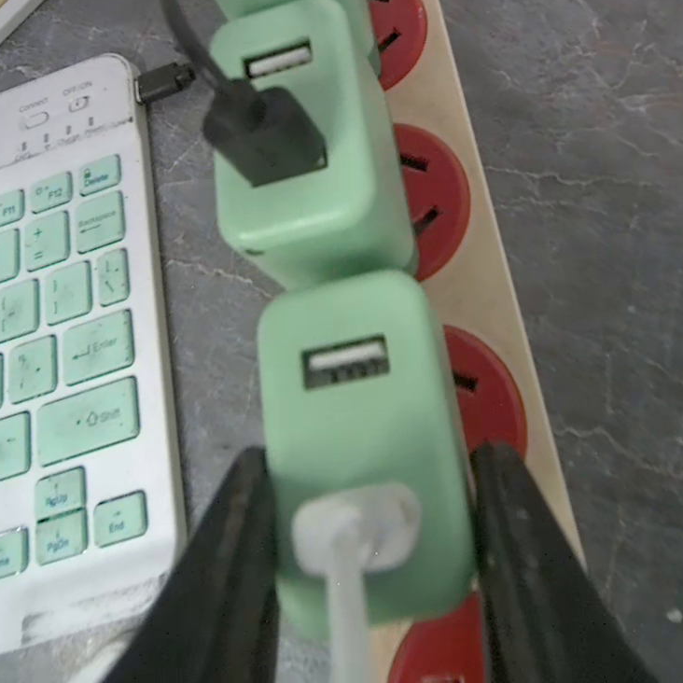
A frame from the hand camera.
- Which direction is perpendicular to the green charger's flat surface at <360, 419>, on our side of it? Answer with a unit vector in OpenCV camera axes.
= x=-0.19, y=-0.15, z=-0.97
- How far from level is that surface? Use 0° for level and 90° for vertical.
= 4 degrees
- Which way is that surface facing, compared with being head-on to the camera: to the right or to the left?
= left
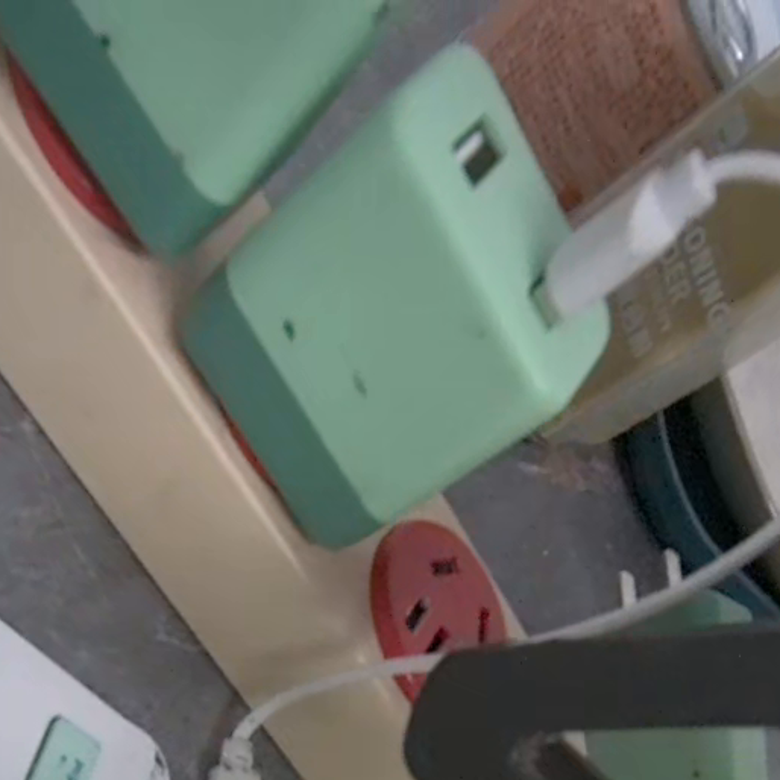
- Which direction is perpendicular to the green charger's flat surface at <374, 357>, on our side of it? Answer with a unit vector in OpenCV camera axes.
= x=-0.37, y=0.34, z=-0.87
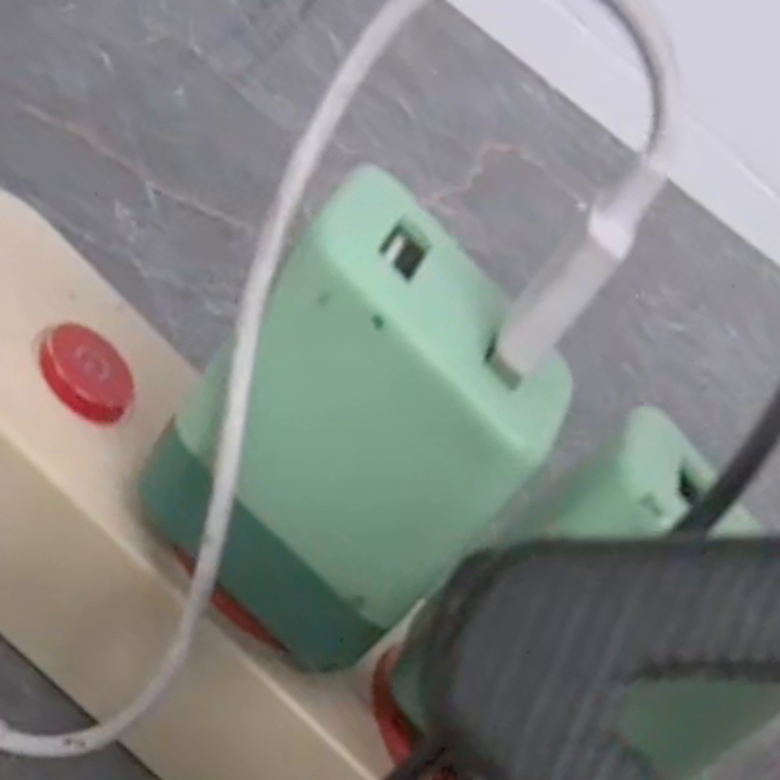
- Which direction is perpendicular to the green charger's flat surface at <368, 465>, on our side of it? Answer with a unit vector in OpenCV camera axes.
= x=-0.21, y=0.36, z=-0.91
